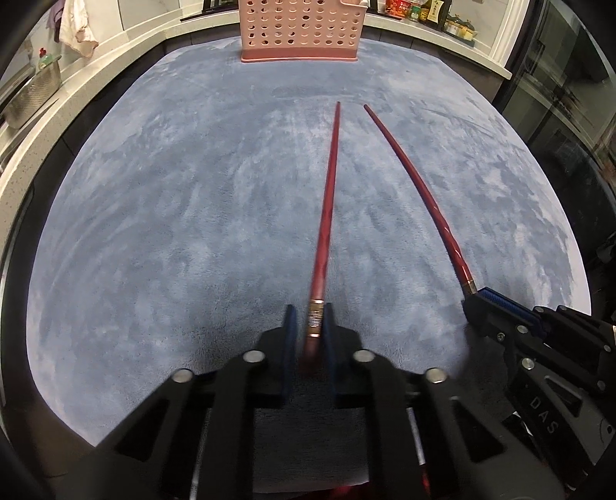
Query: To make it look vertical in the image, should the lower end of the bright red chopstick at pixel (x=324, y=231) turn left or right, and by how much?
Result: Turn it 7 deg right.
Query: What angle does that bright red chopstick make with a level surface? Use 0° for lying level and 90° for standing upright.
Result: 0 deg.
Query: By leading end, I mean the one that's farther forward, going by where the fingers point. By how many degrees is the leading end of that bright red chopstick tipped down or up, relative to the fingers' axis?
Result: 49 deg up.
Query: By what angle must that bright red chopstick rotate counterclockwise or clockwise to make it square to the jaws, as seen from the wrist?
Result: Turn it 10 deg counterclockwise.
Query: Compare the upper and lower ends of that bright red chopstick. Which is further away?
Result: Upper.
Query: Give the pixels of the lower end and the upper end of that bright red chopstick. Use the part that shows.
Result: (x=308, y=362) and (x=338, y=102)
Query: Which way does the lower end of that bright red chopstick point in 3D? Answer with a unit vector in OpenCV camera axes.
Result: [-0.13, 0.90, -0.42]
